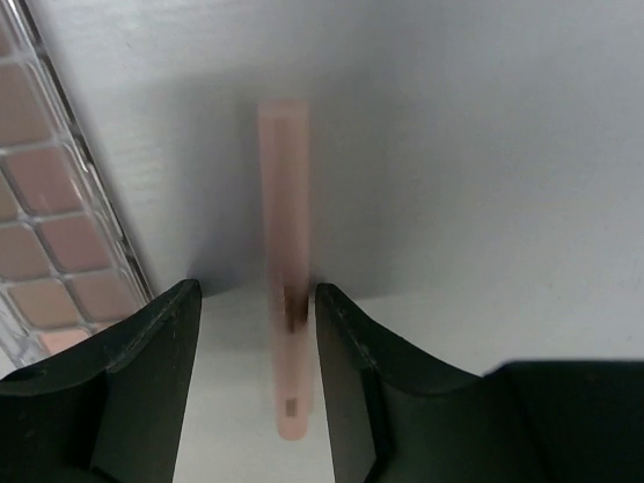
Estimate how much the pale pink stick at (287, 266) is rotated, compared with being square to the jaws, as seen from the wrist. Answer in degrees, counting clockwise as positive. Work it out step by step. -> Ends: upper (284, 101); lower (291, 439)
Axis, lower to upper (right, down, forward): x=0.02, y=-0.85, z=-0.53
Fingers: x=-0.06, y=-0.78, z=0.63
Result: -2
